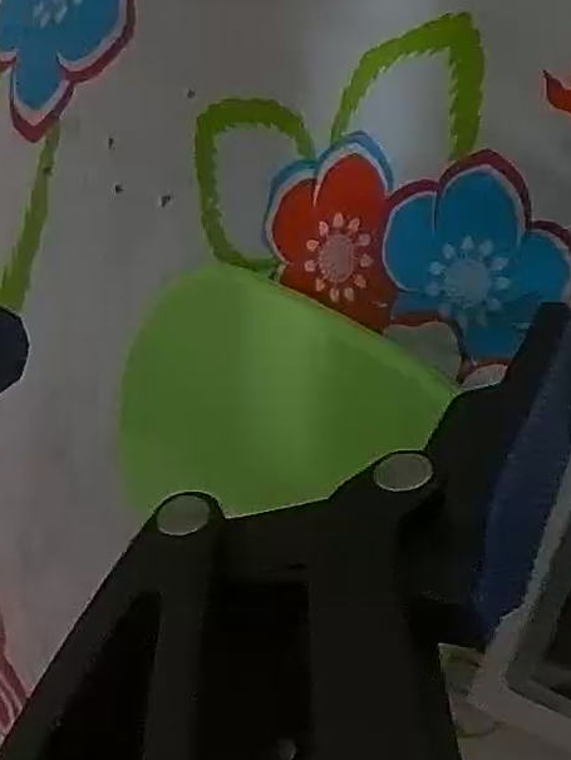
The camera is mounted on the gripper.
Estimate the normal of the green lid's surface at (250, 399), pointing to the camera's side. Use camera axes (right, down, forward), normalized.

(-0.59, 0.03, -0.80)

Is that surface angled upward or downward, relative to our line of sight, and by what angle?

Downward by 4 deg.

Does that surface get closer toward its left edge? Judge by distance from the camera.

Nope.

